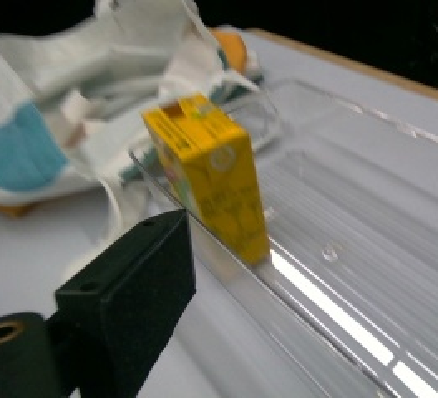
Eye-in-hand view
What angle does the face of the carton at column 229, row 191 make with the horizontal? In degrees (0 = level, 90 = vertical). 90 degrees.
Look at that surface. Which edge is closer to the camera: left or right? Left.
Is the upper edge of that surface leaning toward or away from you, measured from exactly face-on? Toward.
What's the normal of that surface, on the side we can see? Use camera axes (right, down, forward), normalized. x=0.44, y=0.53, z=-0.73
